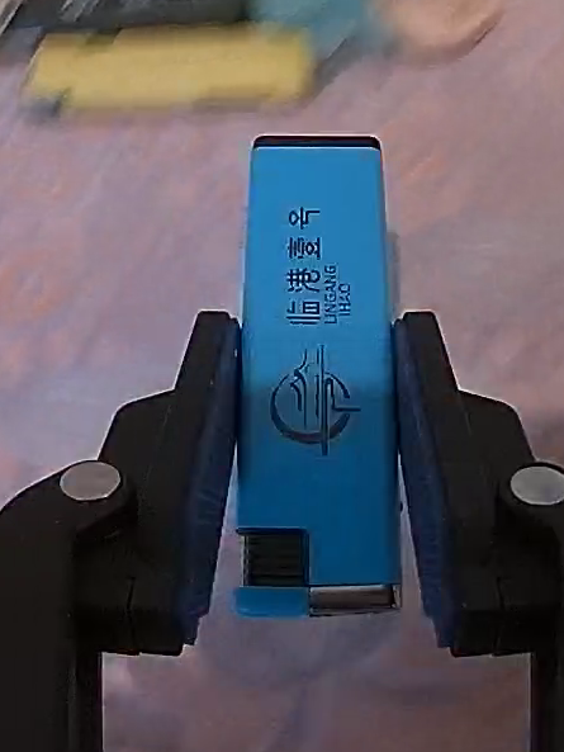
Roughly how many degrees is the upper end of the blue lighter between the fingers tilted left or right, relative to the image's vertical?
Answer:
right by 1°
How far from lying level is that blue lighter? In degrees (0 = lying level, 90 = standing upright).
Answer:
3°
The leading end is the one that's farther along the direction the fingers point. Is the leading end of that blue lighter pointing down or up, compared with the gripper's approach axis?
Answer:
up
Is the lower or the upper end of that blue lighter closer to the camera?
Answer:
the lower end
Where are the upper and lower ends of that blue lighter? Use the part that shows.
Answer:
325,136 and 315,619
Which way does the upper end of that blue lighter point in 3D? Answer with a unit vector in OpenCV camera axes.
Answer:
(0.04, -0.94, 0.33)
